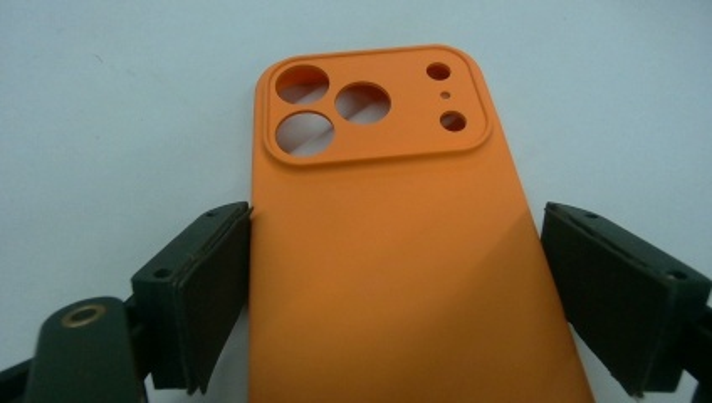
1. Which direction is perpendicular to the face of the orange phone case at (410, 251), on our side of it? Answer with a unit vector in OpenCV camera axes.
[0.00, -0.39, -0.92]
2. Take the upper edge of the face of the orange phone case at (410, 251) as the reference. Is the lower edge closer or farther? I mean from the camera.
closer
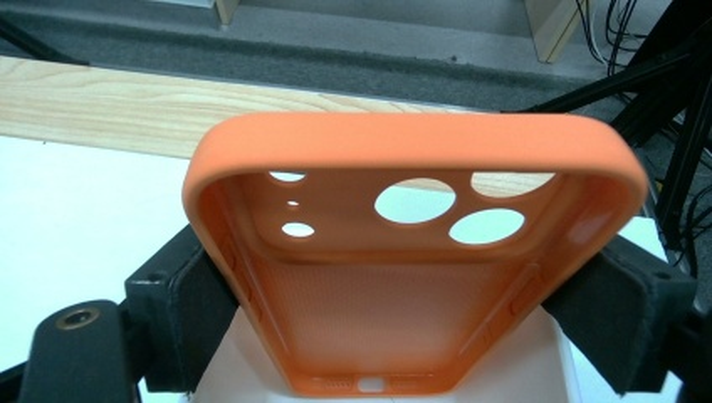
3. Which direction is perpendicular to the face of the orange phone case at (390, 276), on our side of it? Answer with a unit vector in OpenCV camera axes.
[0.00, 0.72, -0.69]
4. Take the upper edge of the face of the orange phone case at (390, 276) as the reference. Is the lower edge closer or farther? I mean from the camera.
farther
